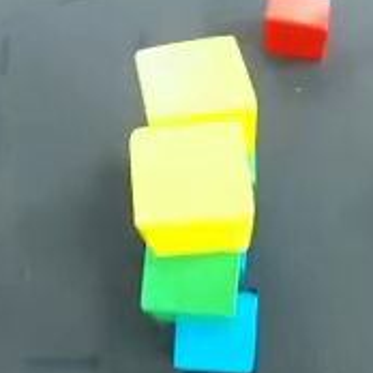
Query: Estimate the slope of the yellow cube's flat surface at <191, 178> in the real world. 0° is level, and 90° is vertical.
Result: 2°.
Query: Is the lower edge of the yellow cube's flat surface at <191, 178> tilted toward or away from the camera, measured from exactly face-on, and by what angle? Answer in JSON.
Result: {"direction": "toward", "degrees": 24}
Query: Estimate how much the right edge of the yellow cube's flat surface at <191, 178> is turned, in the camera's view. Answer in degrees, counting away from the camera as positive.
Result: -3
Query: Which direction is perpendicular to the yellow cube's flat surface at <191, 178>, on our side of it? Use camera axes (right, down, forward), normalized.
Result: [-0.07, -0.40, -0.91]
